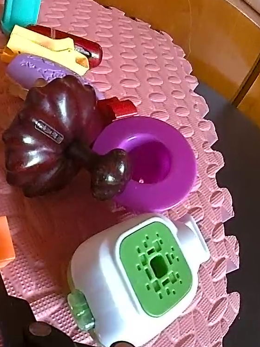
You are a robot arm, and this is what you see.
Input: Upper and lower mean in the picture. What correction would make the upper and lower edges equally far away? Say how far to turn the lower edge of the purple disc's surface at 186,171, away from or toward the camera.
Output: turn it away from the camera by 36°
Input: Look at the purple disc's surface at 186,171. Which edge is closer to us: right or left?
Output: left
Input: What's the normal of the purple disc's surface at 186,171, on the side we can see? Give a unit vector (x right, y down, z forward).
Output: x=0.13, y=-0.56, z=-0.82
